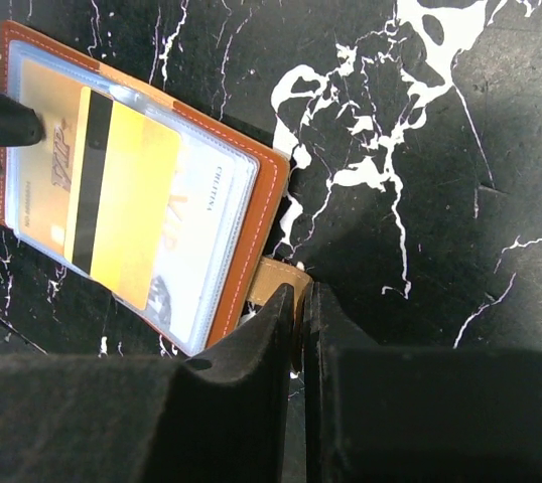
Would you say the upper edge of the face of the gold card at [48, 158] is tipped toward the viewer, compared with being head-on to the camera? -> yes
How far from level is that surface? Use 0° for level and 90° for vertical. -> 3°
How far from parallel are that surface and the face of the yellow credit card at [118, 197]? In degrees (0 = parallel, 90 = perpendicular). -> 1°
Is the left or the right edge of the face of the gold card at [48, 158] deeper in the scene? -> the left edge
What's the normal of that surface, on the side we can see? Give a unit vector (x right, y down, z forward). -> x=-0.52, y=0.25, z=-0.82
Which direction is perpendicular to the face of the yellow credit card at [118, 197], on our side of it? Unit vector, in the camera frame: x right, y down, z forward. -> x=-0.52, y=0.24, z=-0.82
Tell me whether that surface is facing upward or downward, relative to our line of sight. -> down
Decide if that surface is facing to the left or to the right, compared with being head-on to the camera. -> left
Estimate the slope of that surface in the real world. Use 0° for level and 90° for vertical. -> 3°
